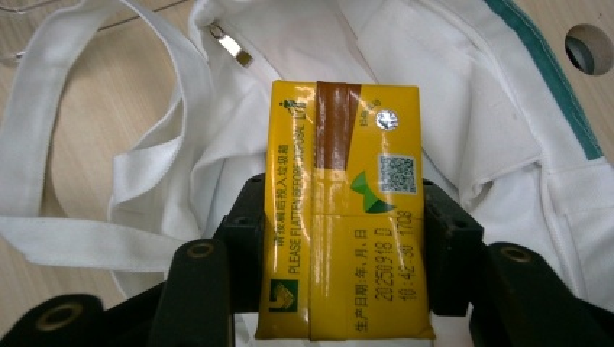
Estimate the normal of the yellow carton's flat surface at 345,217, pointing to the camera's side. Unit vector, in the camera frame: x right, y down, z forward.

x=0.01, y=-0.24, z=-0.97

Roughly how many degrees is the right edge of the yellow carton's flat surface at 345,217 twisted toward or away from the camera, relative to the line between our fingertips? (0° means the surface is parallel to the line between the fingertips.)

0 deg

